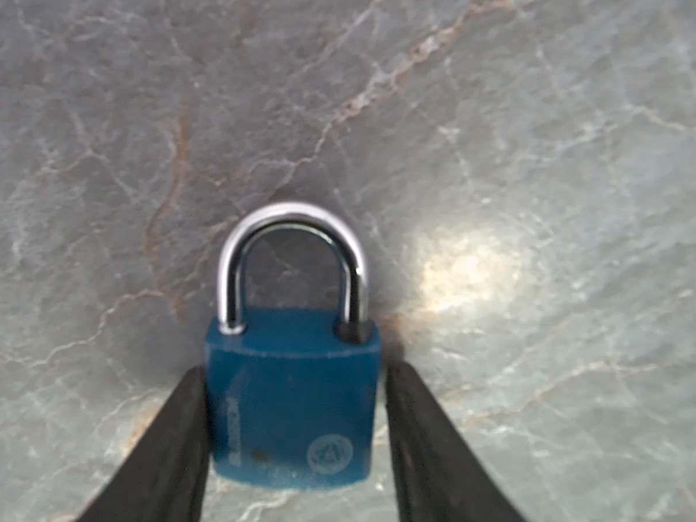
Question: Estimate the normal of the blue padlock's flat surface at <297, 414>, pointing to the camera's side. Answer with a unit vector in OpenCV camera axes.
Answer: (0.13, 0.45, -0.88)

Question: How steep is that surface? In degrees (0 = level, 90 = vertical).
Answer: 3°

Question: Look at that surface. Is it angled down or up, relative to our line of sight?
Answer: down

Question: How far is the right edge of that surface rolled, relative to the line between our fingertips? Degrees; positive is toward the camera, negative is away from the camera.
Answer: 1

